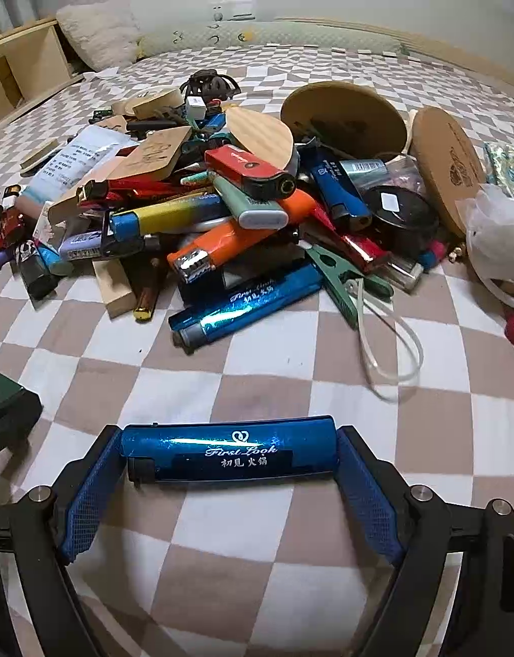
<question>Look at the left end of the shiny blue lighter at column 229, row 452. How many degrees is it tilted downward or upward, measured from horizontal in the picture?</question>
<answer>1 degree down</answer>
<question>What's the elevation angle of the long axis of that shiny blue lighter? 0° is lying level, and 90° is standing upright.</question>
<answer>7 degrees</answer>
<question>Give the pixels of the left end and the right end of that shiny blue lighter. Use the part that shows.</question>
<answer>column 120, row 451 and column 337, row 445</answer>
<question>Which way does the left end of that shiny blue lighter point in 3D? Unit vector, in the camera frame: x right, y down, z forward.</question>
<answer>(-0.99, 0.01, -0.11)</answer>
